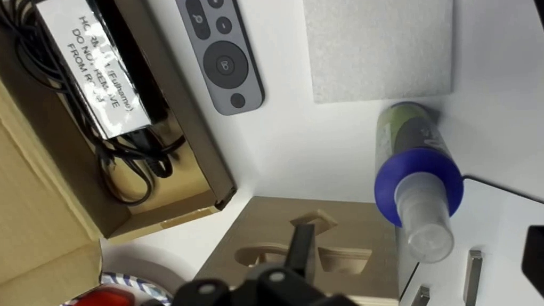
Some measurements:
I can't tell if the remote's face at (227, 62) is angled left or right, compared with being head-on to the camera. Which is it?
left
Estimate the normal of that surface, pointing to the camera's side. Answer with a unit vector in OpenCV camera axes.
x=-0.24, y=0.32, z=-0.92
